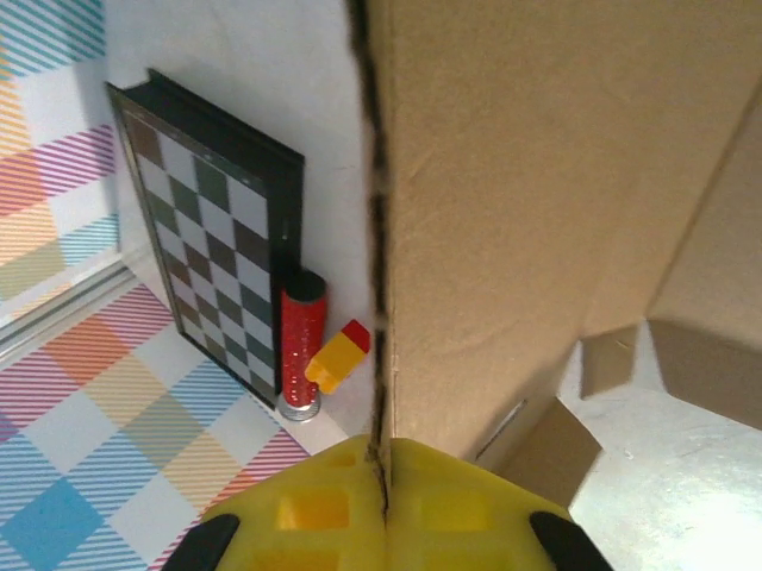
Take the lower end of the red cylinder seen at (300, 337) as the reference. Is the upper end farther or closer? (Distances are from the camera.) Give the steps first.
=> Ends: upper (307, 270); lower (293, 407)
Axis, lower to upper (right, down, forward): (0.18, -0.70, -0.68)
Result: Closer.
